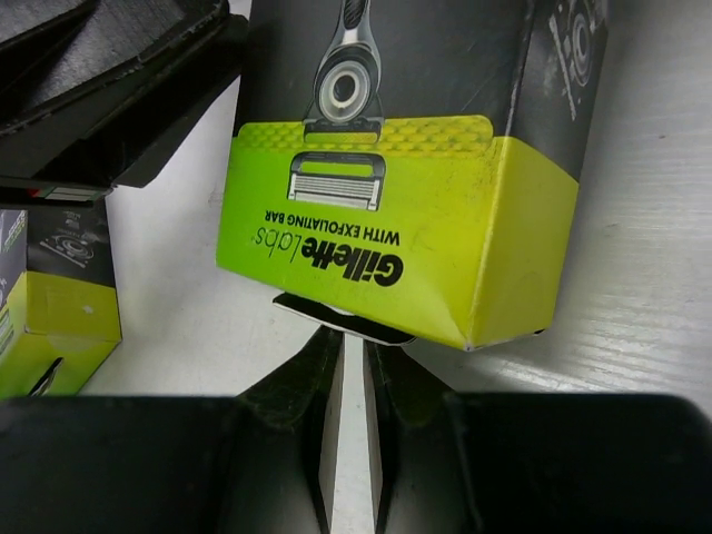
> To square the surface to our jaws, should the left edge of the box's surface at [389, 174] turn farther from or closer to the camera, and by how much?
turn it 38° closer to the camera
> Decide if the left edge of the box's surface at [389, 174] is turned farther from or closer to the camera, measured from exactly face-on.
farther from the camera
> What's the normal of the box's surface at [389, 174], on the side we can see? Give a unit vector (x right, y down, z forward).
[-0.61, -0.07, -0.79]
